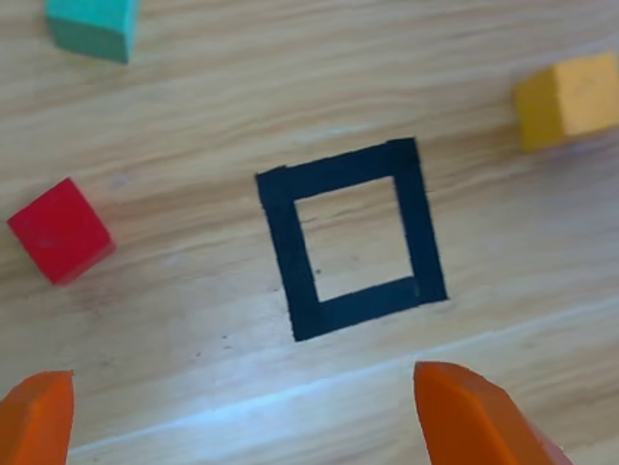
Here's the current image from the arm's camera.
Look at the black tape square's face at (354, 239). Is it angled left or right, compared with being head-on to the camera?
Right
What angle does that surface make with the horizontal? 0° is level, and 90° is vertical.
0°
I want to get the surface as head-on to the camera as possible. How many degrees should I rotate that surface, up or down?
Turn it 6° down
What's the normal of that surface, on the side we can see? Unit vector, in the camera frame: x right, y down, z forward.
x=0.27, y=-0.11, z=-0.96
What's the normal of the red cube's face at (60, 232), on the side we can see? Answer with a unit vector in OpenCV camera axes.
x=0.26, y=-0.12, z=-0.96
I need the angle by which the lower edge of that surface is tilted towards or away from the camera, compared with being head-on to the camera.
7° towards
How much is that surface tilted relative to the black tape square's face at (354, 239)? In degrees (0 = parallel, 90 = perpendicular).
1°
